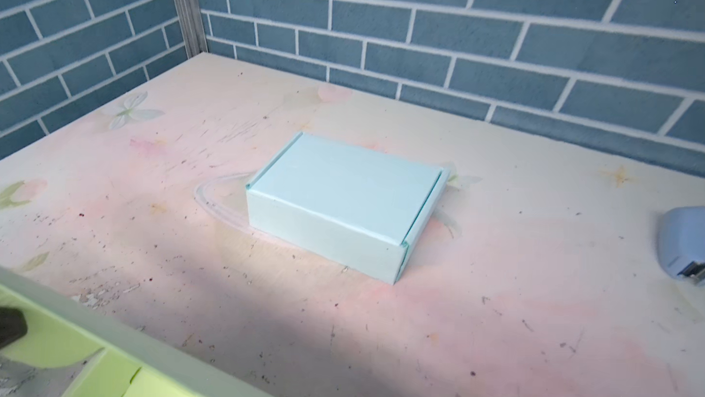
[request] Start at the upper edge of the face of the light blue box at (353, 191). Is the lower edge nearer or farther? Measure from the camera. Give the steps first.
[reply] Normal (right, down, forward): (0.08, -0.78, -0.63)
Result: nearer
